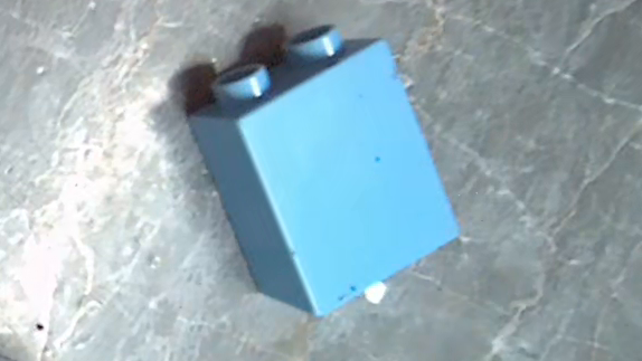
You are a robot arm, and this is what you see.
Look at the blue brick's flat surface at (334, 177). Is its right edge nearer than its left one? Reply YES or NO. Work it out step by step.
Normal (right, down, forward): (0.62, 0.11, -0.78)
Result: NO
